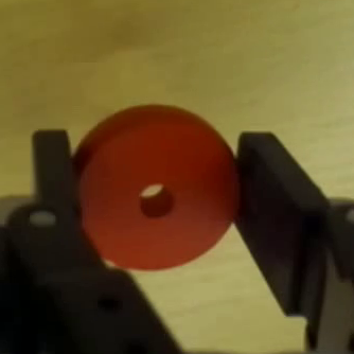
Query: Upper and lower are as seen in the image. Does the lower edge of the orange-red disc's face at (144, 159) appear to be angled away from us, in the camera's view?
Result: yes
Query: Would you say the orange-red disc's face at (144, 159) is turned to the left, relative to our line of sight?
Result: no
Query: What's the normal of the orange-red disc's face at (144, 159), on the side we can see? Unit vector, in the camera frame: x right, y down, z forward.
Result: x=0.27, y=0.43, z=-0.86
